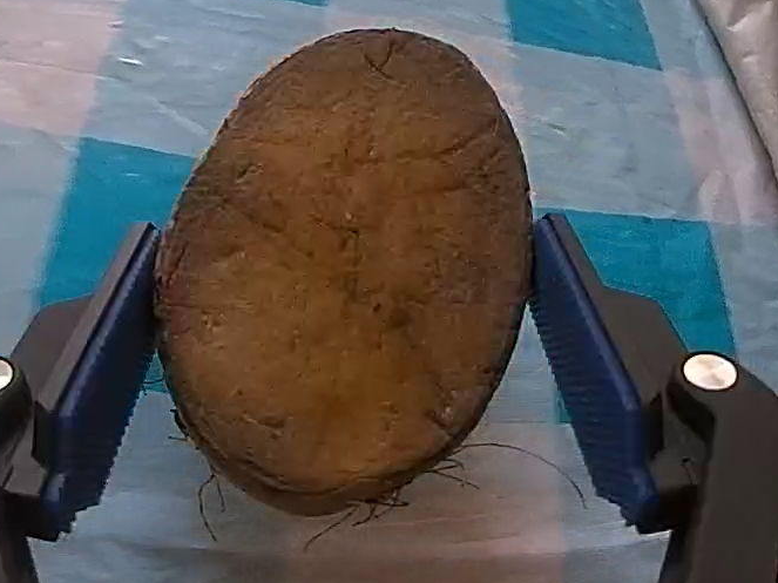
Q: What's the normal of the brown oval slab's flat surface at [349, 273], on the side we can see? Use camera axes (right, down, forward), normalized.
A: [0.15, -0.32, -0.94]
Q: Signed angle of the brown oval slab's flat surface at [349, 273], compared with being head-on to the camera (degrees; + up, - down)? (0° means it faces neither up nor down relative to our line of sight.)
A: 20
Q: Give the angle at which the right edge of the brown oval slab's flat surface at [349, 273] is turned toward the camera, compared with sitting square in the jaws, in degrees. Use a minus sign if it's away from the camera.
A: -5
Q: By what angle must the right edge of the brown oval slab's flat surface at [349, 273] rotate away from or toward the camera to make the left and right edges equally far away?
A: turn it toward the camera by 6 degrees
